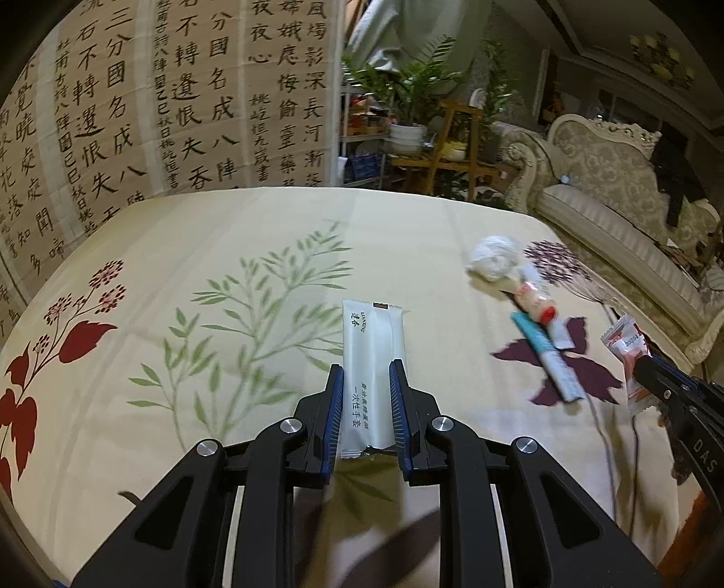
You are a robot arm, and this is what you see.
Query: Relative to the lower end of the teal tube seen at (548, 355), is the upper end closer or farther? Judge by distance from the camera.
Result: farther
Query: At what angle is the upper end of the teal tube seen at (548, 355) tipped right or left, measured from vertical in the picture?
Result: 34 deg left
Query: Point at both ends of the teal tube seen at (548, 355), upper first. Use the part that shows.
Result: (515, 309) and (578, 403)
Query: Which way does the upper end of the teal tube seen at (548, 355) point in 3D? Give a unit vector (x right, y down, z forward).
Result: (-0.14, -0.60, 0.79)
